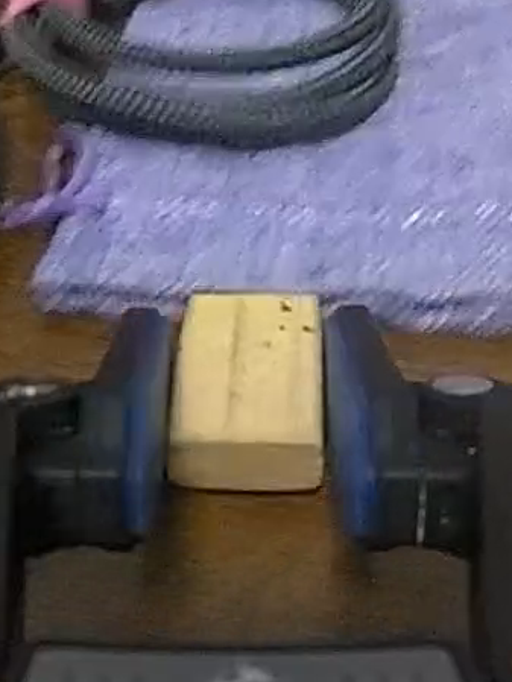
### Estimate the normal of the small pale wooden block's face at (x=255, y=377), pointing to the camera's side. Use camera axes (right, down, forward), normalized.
x=0.00, y=-0.69, z=-0.73

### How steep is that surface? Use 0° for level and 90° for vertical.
3°

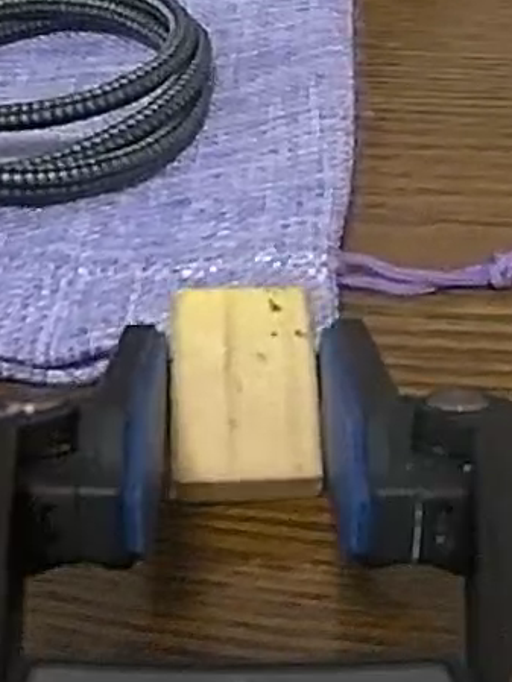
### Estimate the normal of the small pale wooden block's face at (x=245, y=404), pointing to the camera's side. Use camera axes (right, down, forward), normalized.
x=-0.05, y=-0.60, z=-0.80

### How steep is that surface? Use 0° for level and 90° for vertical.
10°

